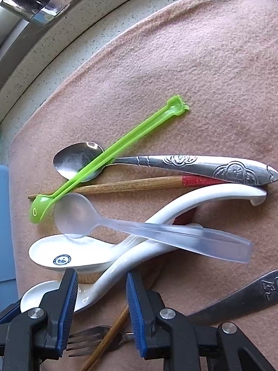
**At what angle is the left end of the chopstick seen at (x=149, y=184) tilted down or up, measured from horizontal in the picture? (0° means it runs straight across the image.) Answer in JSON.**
{"direction": "down", "degrees": 5}

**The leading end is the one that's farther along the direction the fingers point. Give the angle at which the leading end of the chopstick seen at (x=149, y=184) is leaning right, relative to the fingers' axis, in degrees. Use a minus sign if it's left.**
-48

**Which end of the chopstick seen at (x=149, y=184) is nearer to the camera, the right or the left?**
Right.

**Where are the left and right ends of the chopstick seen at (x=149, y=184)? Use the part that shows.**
(x=72, y=191) and (x=225, y=179)

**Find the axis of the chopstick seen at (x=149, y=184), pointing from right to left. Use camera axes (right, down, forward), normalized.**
(-0.85, 0.08, 0.53)

